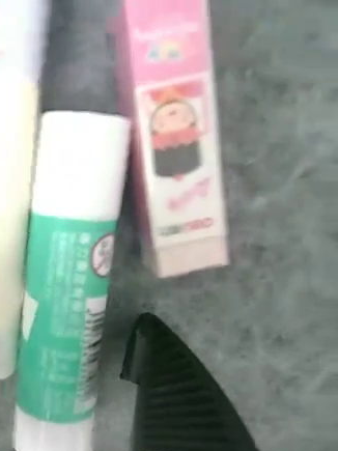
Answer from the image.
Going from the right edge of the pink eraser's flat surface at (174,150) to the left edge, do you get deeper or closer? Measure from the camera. closer
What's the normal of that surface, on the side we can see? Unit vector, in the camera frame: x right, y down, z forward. [0.25, 0.14, -0.96]
